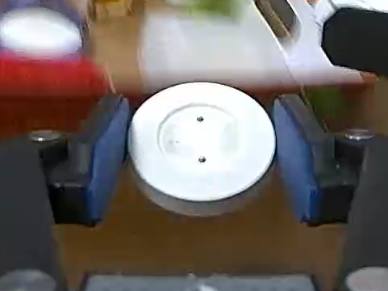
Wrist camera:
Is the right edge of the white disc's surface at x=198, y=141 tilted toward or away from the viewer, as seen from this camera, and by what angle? 1 degree away
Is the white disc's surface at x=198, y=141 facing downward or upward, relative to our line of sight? up
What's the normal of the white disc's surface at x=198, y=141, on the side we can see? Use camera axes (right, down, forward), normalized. (0.00, -0.51, -0.86)
